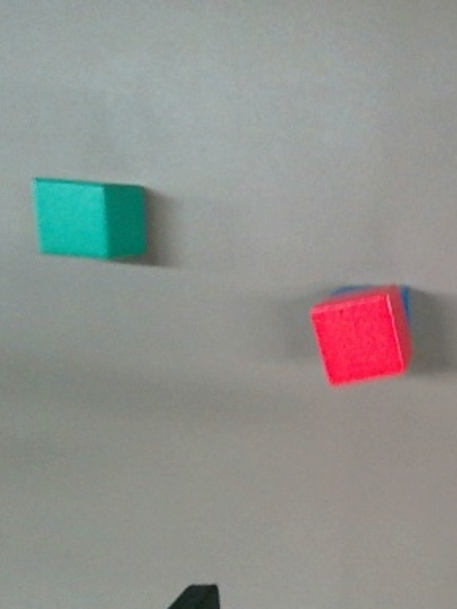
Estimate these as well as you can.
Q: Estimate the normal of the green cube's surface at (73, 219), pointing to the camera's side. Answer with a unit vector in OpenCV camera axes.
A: x=-0.34, y=0.16, z=-0.93
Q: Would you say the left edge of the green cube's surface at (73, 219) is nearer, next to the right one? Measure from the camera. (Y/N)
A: N
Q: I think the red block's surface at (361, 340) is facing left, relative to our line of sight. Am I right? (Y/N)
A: Y
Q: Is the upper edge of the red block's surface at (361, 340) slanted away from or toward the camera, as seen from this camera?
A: toward
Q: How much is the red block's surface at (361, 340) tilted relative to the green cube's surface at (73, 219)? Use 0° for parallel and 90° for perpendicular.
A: 1 deg
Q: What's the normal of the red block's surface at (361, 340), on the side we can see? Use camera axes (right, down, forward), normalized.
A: x=-0.36, y=0.16, z=-0.92
